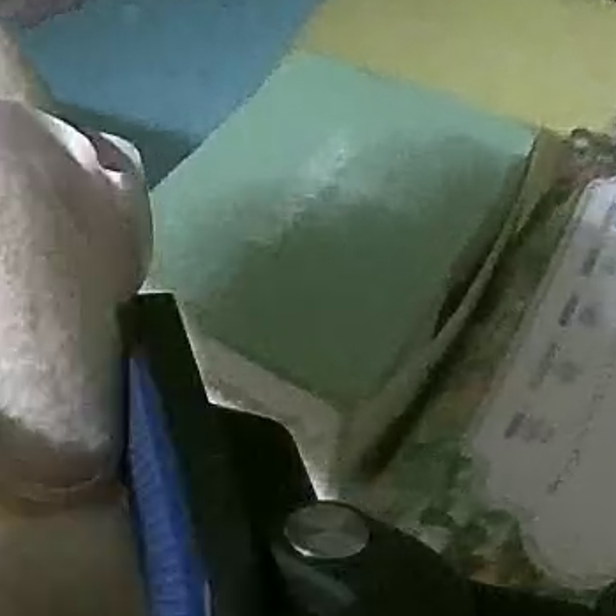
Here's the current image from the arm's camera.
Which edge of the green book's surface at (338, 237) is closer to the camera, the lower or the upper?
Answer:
lower
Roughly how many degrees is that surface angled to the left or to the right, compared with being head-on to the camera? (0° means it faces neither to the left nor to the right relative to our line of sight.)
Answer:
7° right
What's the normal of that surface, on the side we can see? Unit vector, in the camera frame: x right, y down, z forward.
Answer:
x=0.07, y=-0.66, z=-0.74
